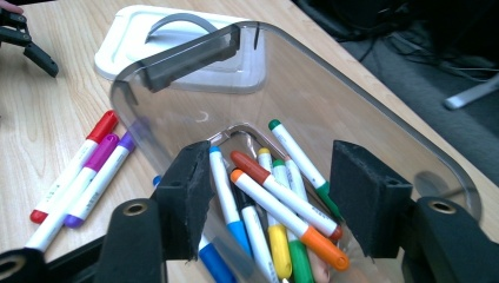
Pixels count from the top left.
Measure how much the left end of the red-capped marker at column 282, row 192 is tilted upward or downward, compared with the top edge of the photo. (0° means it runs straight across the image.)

38° up

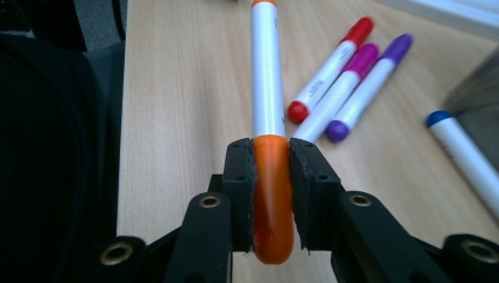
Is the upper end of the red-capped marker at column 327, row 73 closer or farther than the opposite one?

Farther

